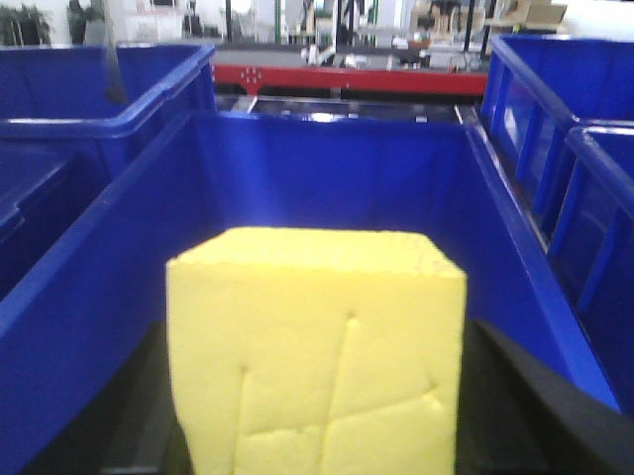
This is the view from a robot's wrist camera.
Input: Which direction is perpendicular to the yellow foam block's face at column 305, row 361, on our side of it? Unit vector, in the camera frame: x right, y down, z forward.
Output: x=0.01, y=0.21, z=-0.98
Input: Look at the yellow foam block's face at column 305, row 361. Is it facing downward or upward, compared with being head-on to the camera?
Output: Down.
